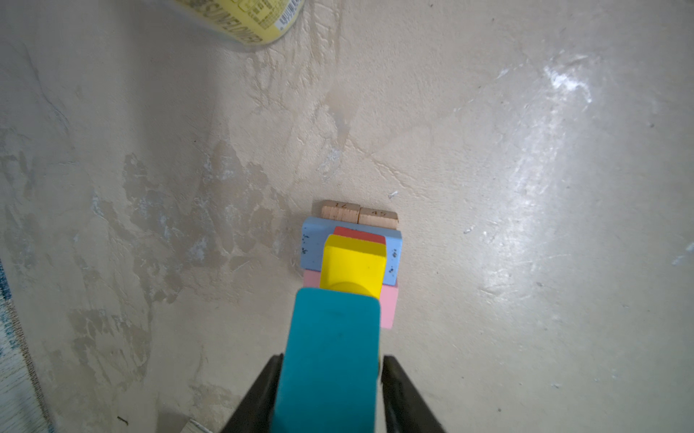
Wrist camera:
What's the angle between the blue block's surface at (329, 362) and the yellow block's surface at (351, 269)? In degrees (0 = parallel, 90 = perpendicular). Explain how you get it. Normal (right, down, forward): [0.05, -0.51, -0.86]
Other normal: [-0.13, 0.25, -0.96]
Result: 46 degrees
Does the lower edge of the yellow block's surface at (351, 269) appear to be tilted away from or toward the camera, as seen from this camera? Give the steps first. Normal (right, down, forward): [-0.13, 0.25, -0.96]
Result: Away
